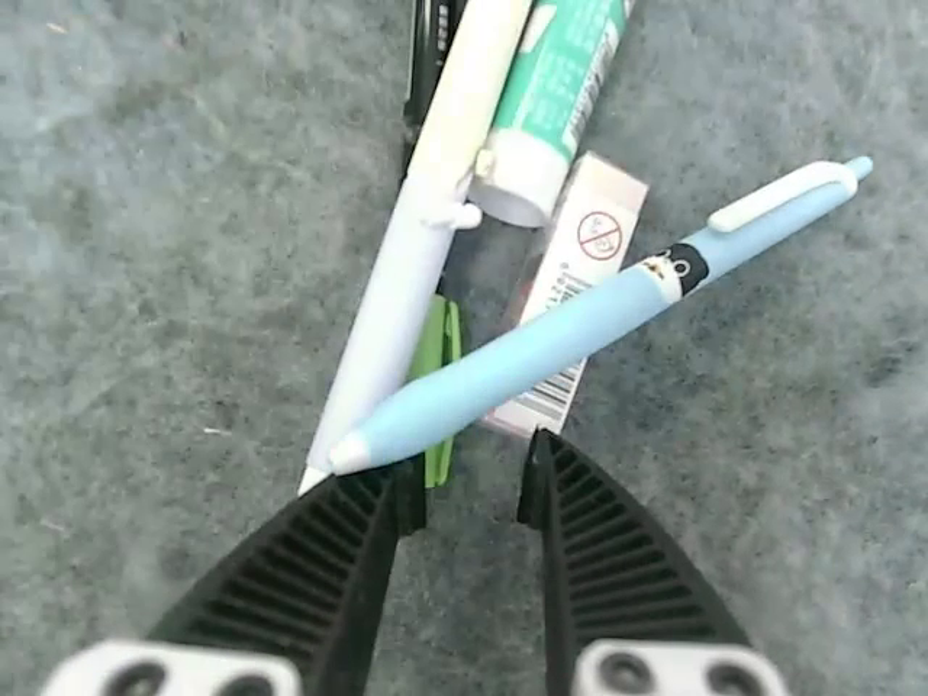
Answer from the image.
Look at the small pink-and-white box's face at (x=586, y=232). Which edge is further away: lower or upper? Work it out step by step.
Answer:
Normal (right, down, forward): (0.17, -0.09, -0.98)
Result: upper
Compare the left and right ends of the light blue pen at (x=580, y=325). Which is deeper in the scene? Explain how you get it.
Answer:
Ends: left (x=331, y=470); right (x=869, y=157)
Axis, right to left (right, down, forward): (-0.85, 0.47, -0.24)
Result: right
